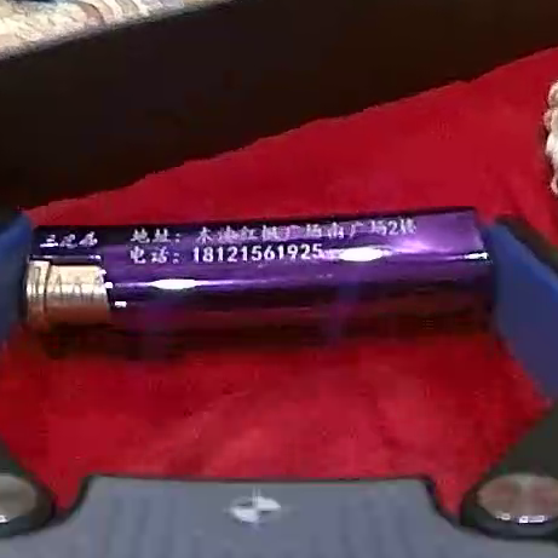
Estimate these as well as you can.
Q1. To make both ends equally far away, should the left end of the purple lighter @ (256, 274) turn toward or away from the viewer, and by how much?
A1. turn it away from the viewer by 2°

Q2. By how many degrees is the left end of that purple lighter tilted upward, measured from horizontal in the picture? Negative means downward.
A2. -4

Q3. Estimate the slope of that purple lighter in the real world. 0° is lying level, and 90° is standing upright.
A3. 1°

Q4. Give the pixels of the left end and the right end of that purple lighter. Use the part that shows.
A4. (23, 283) and (489, 254)

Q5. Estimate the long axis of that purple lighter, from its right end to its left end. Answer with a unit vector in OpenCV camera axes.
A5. [-1.00, 0.07, -0.05]

